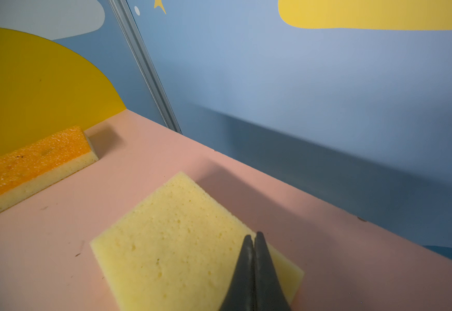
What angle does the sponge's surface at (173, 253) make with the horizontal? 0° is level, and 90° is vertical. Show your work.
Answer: Normal (right, down, forward): (-0.12, -0.69, -0.72)
Up: (-0.19, -0.70, -0.68)
Result: 4°
